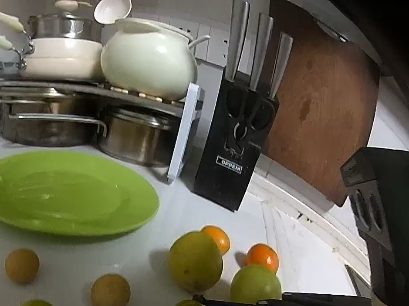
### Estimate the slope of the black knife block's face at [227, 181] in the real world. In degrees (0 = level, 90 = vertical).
81°

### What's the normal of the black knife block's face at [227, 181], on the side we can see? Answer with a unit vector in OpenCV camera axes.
x=-0.02, y=0.03, z=-1.00

